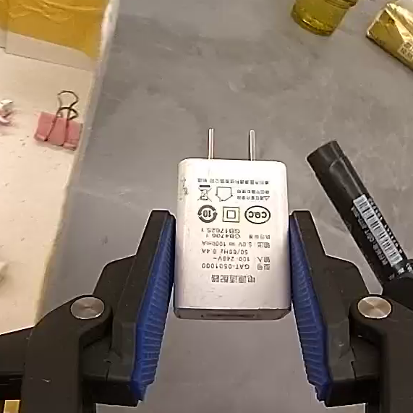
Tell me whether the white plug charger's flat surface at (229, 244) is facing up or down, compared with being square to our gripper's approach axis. up
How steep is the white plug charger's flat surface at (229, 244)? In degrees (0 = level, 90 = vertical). 23 deg
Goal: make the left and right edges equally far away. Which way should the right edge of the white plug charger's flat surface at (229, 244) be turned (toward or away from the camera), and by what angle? turn it 7 deg toward the camera
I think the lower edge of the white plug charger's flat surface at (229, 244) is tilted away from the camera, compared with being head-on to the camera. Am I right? no
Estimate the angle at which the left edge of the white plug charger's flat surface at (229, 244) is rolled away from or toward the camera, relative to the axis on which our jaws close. 6 deg toward
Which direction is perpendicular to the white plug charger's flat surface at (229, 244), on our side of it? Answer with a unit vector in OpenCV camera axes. (0.07, -0.29, -0.95)
